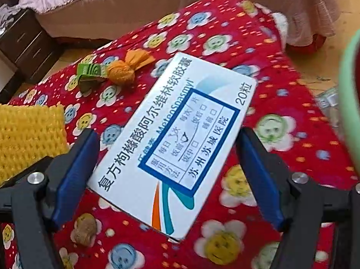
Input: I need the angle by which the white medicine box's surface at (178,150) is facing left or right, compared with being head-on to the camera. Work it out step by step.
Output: Normal (right, down, forward): (0.00, -0.36, -0.93)
Result: 0°
